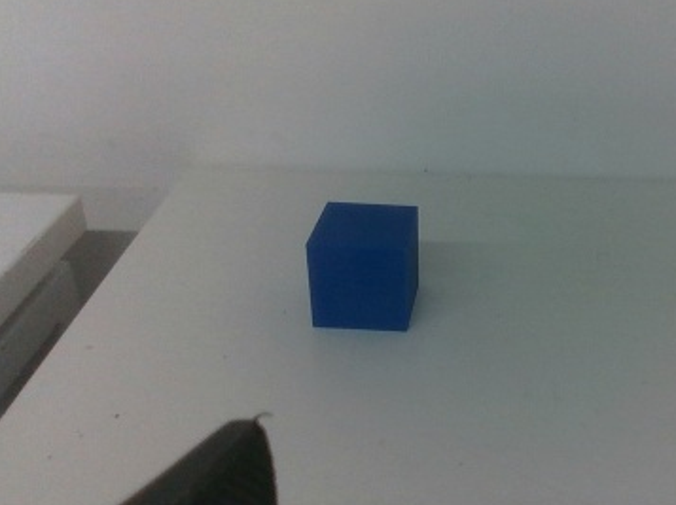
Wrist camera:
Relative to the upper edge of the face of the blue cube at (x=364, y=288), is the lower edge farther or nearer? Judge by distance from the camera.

farther

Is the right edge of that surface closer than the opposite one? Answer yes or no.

yes

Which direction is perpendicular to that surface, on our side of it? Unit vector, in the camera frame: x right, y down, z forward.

x=-0.19, y=0.51, z=-0.84

